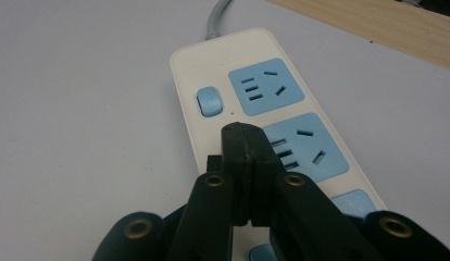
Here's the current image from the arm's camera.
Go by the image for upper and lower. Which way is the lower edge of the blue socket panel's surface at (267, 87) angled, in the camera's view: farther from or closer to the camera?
closer
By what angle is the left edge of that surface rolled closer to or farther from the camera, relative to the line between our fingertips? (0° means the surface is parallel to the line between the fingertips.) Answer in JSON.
{"direction": "farther", "degrees": 5}
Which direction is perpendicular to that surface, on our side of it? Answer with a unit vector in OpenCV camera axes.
x=-0.07, y=-0.50, z=-0.86
